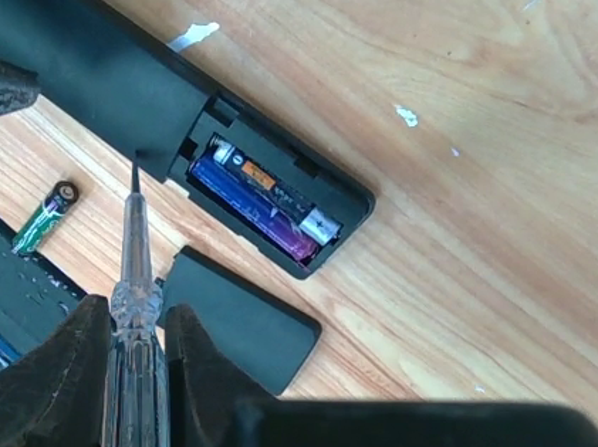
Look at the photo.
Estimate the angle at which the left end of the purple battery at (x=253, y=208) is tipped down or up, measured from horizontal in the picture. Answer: 39 degrees up
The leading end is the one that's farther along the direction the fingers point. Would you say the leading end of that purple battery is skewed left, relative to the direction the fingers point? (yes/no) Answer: yes
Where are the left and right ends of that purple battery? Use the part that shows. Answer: (x=194, y=161) and (x=313, y=256)
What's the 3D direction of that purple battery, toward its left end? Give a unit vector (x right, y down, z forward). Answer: (-0.77, -0.63, -0.08)
